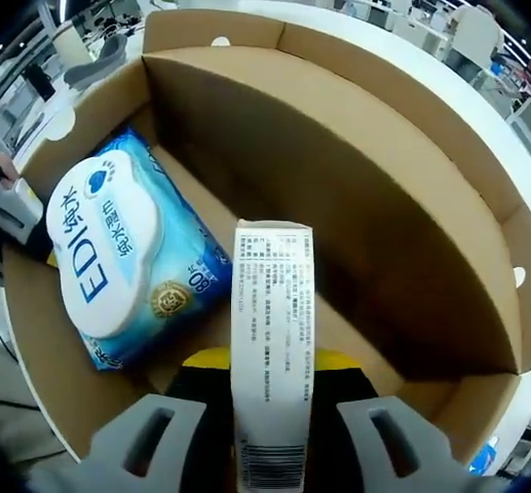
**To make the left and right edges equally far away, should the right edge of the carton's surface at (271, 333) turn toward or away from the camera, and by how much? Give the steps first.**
Normal (right, down, forward): x=0.01, y=-0.28, z=-0.96
Result: Turn it 2 deg toward the camera

